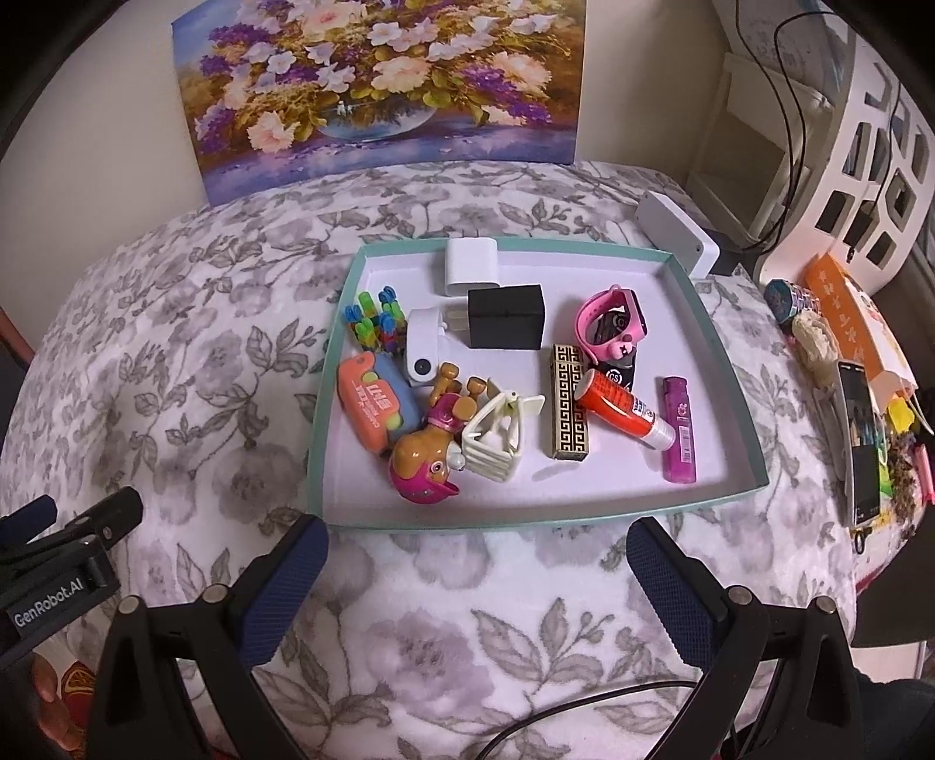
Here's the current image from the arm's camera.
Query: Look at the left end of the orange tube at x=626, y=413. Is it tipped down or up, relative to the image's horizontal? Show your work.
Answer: Ends: left x=578, y=382; right x=672, y=444
Result: up
